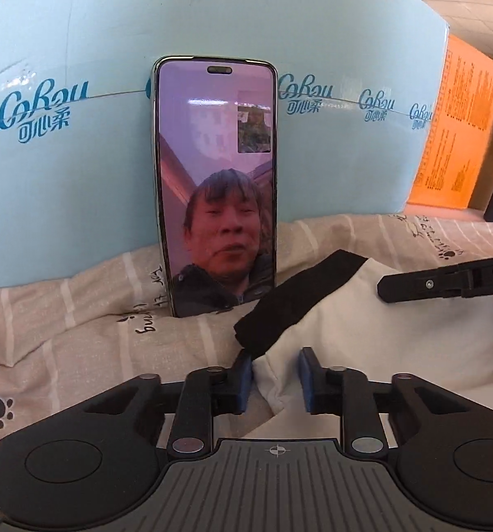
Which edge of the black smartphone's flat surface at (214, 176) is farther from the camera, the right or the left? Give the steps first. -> Normal (right, down, forward): (0.41, 0.31, -0.86)
Result: the right edge
